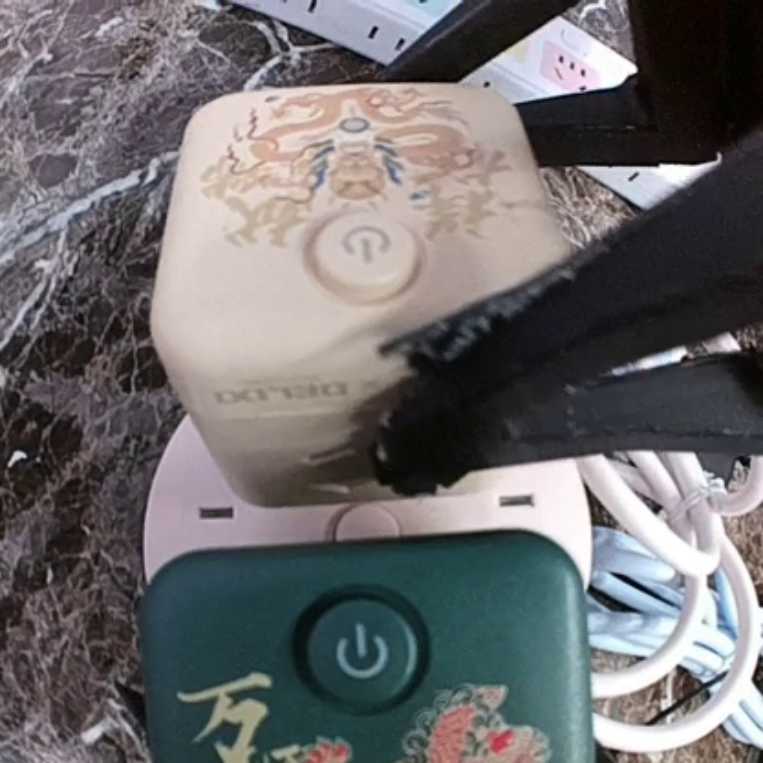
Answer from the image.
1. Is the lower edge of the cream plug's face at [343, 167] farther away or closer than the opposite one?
closer
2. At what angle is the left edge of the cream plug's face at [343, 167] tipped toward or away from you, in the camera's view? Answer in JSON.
{"direction": "away", "degrees": 4}
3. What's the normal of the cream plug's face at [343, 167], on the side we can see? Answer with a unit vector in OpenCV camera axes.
[0.01, -0.49, -0.87]
